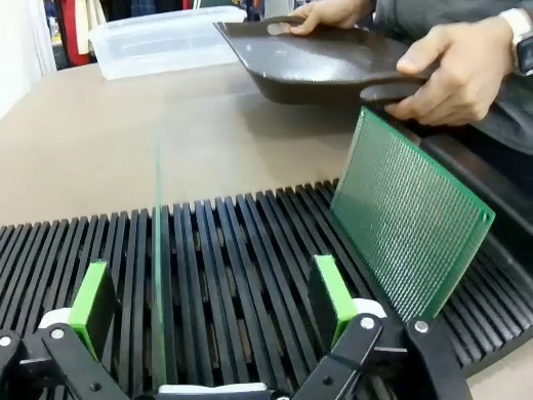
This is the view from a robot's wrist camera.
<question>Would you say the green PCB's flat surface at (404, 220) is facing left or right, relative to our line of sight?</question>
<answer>left</answer>
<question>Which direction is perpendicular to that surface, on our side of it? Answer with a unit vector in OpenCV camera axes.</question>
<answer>[-0.94, -0.04, -0.33]</answer>
